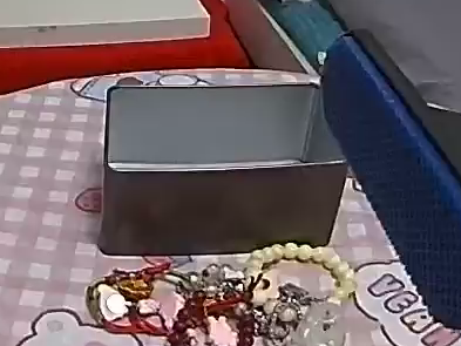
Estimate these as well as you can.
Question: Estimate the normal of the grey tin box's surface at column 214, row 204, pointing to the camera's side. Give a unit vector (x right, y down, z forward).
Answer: x=0.14, y=0.61, z=-0.78

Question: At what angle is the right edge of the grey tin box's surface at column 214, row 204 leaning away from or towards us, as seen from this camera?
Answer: away by 9 deg

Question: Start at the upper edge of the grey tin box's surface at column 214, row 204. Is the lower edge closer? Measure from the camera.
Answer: no

